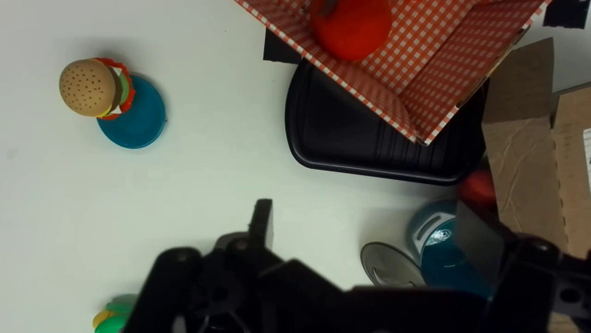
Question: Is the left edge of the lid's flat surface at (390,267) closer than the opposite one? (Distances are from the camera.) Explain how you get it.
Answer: Normal (right, down, forward): (-0.79, -0.33, -0.51)
Result: nope

